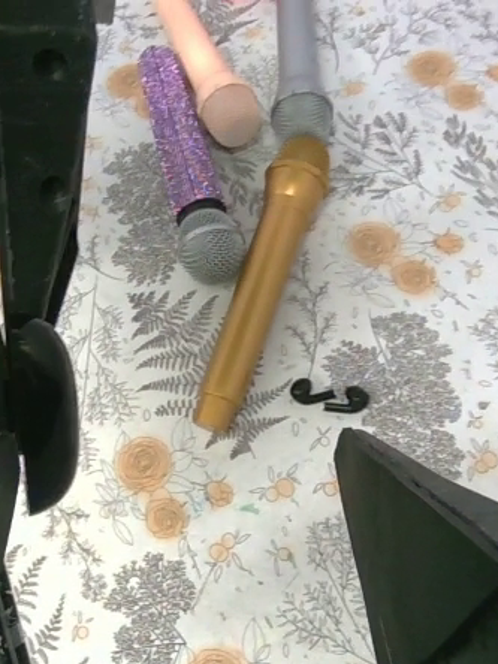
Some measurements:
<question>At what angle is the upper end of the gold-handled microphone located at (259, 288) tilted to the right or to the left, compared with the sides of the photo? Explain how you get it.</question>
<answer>Ends: upper (311, 136); lower (210, 430)
Result: right by 19°</answer>
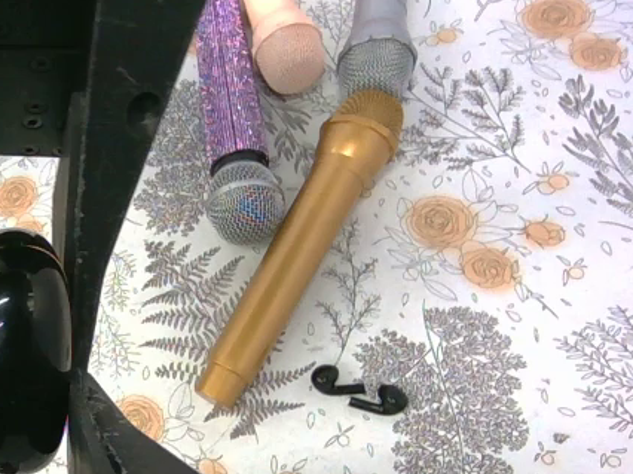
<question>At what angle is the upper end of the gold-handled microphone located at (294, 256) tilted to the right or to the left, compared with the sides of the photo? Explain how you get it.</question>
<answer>Ends: upper (385, 93); lower (212, 401)
Result: right by 29°</answer>
